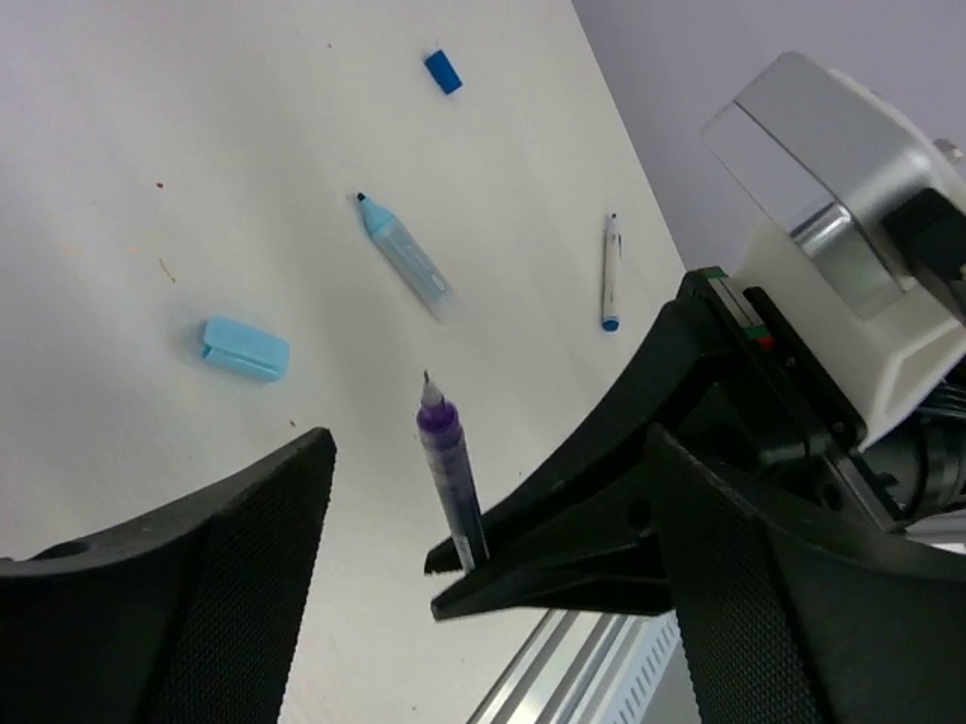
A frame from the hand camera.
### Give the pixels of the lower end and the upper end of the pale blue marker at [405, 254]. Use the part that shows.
[450, 311] and [357, 194]

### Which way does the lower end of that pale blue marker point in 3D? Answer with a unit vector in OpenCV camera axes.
[0.60, 0.73, 0.33]

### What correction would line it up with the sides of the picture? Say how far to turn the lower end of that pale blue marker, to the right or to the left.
turn it 39 degrees left

